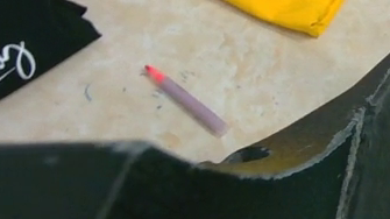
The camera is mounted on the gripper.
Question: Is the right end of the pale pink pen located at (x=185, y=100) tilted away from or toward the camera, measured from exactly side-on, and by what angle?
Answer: toward by 24°

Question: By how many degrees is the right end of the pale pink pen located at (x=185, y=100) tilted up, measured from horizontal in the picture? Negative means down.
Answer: -40

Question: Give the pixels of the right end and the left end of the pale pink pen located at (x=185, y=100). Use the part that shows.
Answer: (x=224, y=132) and (x=144, y=66)

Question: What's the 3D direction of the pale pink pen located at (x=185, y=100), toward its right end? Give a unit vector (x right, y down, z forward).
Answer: x=0.68, y=0.63, z=-0.38

